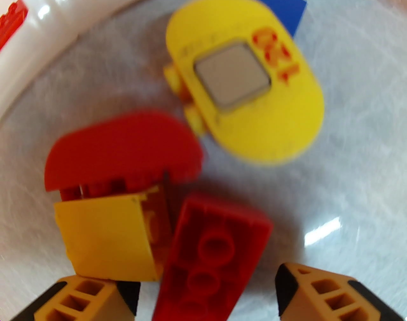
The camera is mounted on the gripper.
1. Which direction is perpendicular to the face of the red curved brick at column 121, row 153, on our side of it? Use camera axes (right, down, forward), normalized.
[-0.08, 0.02, -1.00]
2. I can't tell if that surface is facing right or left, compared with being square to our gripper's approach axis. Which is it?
Left.
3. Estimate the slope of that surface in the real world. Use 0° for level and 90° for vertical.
1°.
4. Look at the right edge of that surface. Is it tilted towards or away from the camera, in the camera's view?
Towards the camera.
